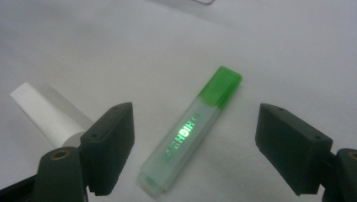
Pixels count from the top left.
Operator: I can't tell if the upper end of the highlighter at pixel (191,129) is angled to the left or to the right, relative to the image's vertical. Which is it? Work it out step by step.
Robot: Ends: upper (233,70); lower (145,192)
Result: Right.
